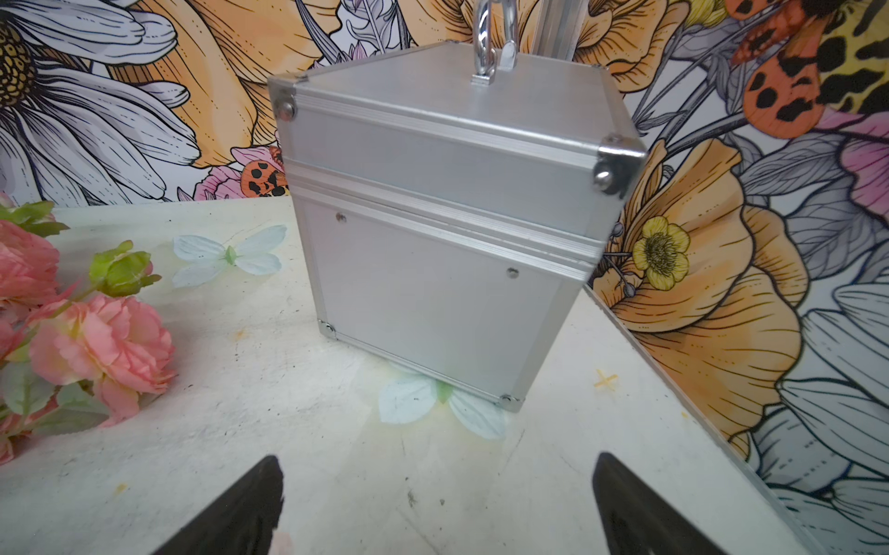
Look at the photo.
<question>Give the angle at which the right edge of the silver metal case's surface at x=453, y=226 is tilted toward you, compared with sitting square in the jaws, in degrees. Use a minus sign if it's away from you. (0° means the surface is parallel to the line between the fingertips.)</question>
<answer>20</answer>
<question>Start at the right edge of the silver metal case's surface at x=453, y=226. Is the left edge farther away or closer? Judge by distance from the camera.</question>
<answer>farther away</answer>
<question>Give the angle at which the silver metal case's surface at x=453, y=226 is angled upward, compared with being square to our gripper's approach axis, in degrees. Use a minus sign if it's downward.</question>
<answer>-13</answer>
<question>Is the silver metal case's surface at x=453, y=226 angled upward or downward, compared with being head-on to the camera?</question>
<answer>down</answer>
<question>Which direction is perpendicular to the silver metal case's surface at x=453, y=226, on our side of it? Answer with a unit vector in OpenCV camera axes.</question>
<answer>x=-0.33, y=0.56, z=-0.76</answer>
